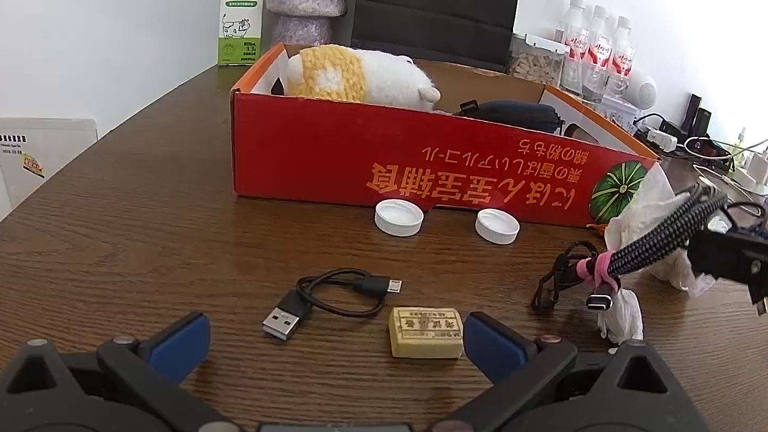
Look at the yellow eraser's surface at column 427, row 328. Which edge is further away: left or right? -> right
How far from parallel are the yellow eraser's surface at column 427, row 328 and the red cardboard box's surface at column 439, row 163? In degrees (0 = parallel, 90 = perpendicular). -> 89°
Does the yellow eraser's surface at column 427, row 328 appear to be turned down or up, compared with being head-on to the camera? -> up
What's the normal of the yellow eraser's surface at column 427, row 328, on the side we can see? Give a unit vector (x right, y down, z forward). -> (0.14, -0.83, -0.55)
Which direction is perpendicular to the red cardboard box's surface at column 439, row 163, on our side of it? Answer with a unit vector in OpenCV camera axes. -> (0.09, 0.58, -0.81)
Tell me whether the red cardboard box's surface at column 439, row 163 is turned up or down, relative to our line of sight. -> down
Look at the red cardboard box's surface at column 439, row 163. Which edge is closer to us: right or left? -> left
